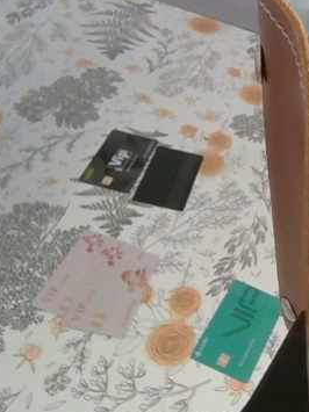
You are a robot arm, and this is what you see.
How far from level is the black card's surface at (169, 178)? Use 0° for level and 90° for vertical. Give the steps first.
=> Normal (right, down, forward): x=0.00, y=-0.62, z=-0.78
Up: x=-0.01, y=-0.62, z=-0.78
Result: 1 degree
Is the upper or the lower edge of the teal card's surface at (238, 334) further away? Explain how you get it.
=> Normal (right, down, forward): x=-0.01, y=-0.62, z=-0.78
Result: upper
